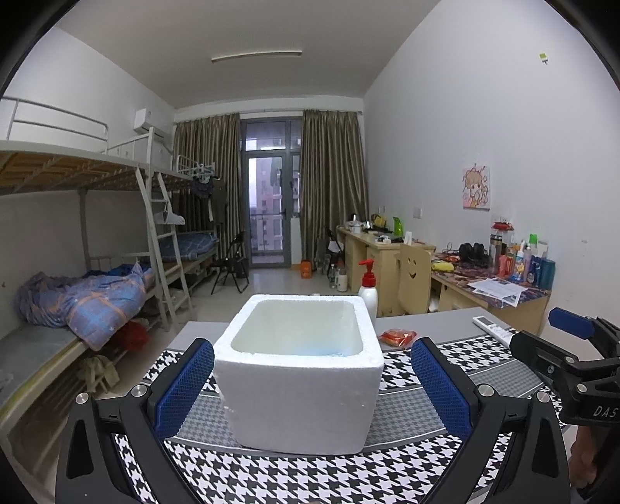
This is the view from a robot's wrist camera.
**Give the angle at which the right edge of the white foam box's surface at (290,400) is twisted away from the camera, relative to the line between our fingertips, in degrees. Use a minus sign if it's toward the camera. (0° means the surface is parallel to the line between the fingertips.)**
-4

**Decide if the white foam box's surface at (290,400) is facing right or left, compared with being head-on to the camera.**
left

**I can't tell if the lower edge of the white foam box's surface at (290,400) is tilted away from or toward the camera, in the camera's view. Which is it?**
away from the camera

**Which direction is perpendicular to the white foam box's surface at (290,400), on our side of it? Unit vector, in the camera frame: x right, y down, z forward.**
[-0.07, 0.18, -0.98]

